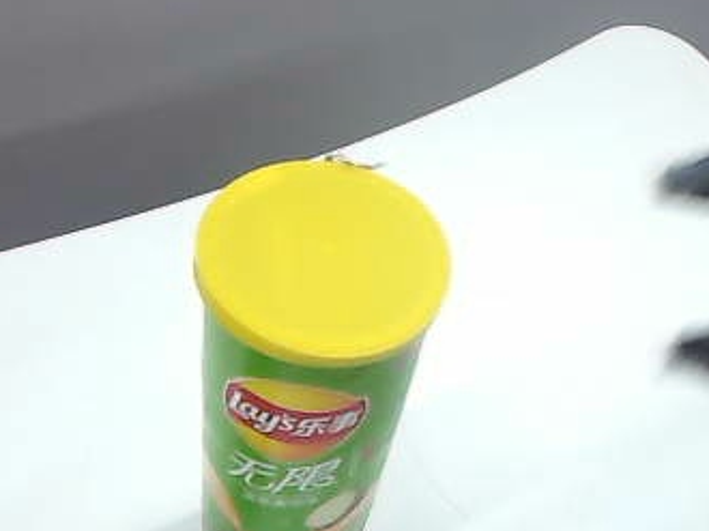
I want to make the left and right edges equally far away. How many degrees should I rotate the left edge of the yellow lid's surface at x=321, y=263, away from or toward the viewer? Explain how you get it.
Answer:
Normal (right, down, forward): (0.13, -0.63, -0.77)
Result: turn it away from the viewer by 8 degrees
